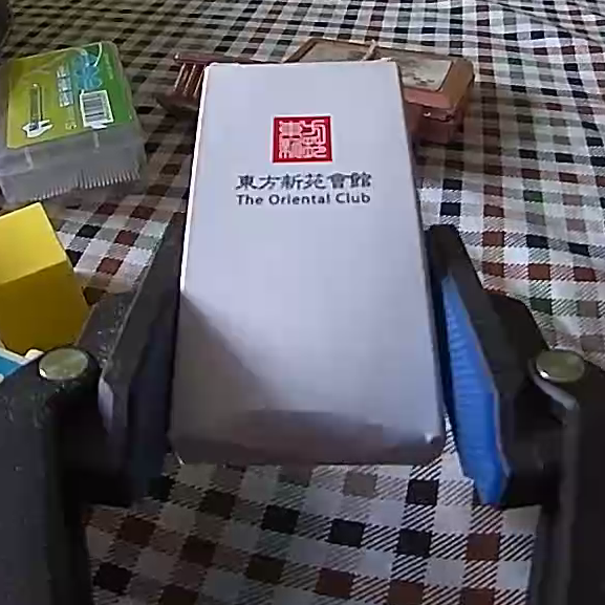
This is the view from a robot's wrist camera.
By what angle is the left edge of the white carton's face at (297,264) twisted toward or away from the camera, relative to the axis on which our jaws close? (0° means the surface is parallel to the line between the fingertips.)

1° away

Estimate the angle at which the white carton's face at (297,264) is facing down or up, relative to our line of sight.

27° up

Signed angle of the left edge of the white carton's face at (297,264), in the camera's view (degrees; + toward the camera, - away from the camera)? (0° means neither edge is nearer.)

-2

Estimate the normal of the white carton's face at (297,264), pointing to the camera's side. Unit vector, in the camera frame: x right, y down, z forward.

(-0.02, -0.39, -0.92)

